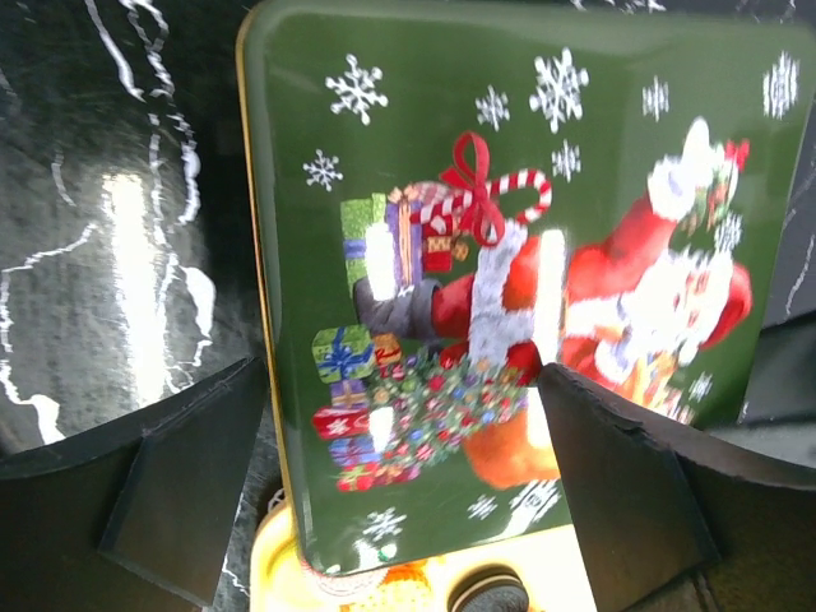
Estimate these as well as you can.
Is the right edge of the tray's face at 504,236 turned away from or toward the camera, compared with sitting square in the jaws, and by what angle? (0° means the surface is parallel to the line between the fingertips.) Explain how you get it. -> Normal (right, down, forward): [0.28, 0.30, -0.91]
Line between the fingertips: [1.00, 0.01, 0.00]
Result: 16 degrees away
